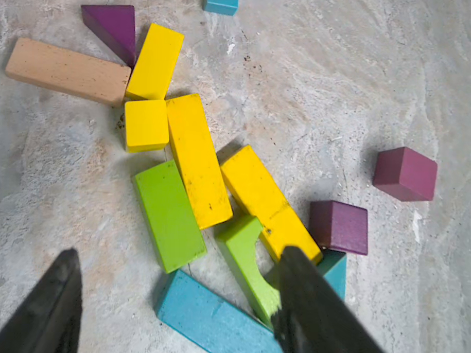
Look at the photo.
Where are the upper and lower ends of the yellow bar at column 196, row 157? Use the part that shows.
column 180, row 96 and column 214, row 225
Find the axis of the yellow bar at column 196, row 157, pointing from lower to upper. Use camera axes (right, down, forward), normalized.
x=-0.29, y=-0.96, z=-0.01
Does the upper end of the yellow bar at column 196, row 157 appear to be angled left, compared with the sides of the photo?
yes
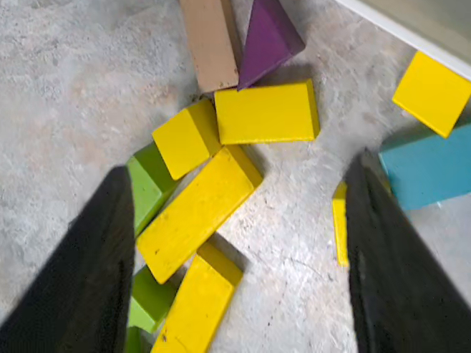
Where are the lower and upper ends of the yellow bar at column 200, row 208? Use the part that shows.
column 146, row 264 and column 249, row 157
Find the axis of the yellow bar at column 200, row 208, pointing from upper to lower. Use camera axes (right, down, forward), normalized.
x=-0.67, y=0.59, z=0.45
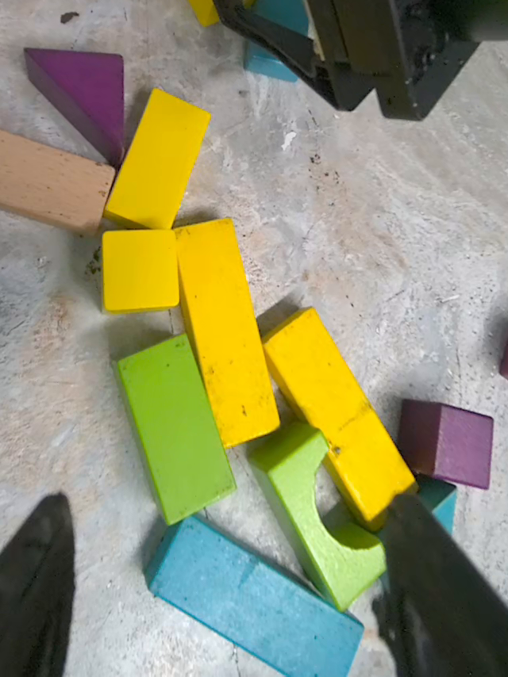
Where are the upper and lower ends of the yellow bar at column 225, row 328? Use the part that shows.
column 203, row 222 and column 249, row 442
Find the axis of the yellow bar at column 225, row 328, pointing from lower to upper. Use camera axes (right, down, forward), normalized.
x=-0.23, y=-0.97, z=-0.05
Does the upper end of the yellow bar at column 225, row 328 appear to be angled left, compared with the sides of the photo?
yes
